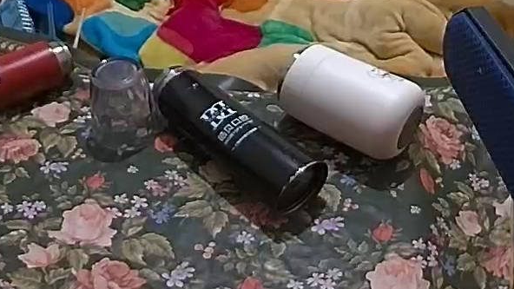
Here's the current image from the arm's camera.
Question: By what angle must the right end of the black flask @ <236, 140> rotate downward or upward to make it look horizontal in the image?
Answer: Turn it 38 degrees up

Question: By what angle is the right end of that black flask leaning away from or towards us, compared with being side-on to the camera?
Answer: 36 degrees towards

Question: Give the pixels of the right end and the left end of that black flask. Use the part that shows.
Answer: <314, 197> and <160, 79>

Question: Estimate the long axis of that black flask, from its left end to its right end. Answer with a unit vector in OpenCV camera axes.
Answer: [0.66, 0.52, -0.54]

